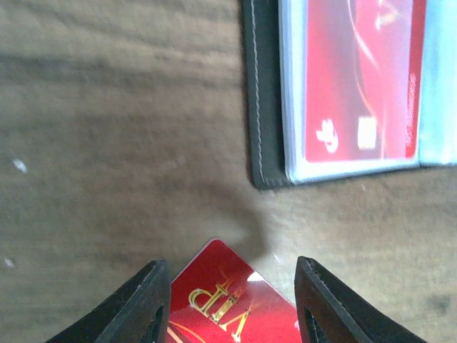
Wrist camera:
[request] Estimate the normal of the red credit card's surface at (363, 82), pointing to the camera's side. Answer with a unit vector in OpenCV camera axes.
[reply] (0.32, 0.11, -0.94)
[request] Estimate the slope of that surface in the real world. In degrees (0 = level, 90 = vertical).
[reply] 2°.
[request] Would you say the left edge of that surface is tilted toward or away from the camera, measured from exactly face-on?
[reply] Toward the camera.
